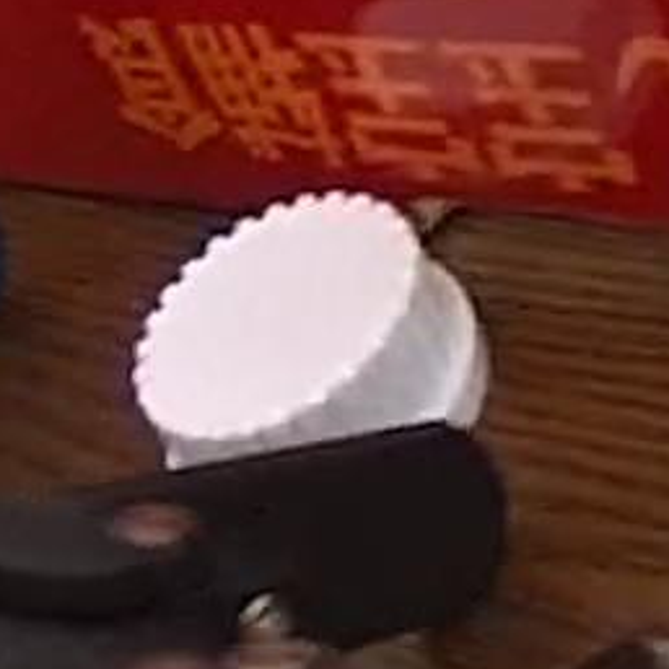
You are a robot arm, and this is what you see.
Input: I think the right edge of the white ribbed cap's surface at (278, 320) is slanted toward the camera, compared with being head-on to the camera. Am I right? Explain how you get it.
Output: Normal (right, down, forward): (-0.45, -0.68, -0.58)
Result: Yes
